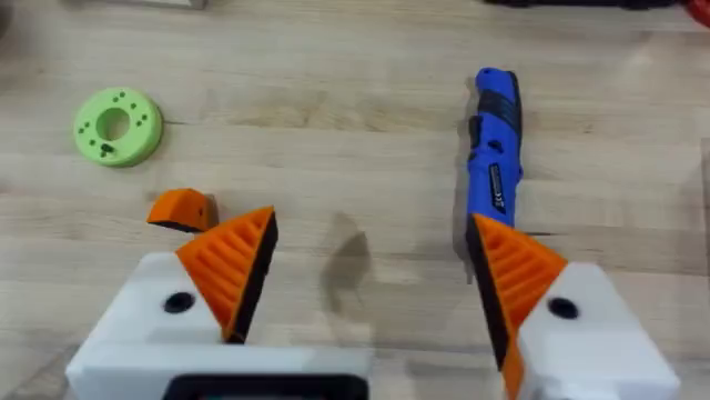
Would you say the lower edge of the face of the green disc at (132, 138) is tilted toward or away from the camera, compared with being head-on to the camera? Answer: Toward
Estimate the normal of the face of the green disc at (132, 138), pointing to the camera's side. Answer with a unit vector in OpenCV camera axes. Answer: [-0.03, -0.18, -0.98]
